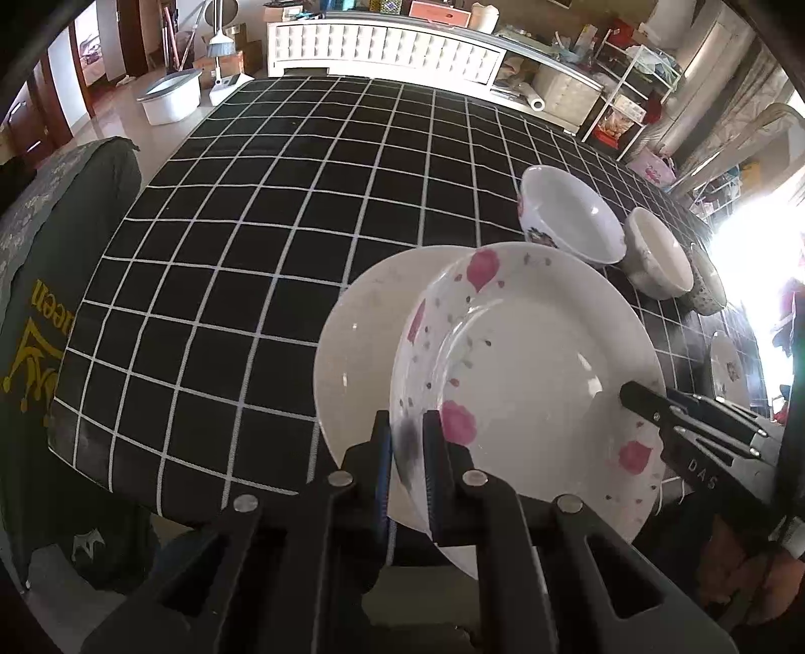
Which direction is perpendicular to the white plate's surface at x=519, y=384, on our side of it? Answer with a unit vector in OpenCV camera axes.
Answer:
[0.21, -0.29, -0.93]
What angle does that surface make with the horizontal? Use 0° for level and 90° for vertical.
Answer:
7 degrees
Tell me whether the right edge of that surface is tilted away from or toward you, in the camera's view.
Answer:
Away
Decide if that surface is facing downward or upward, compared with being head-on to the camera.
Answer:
Up
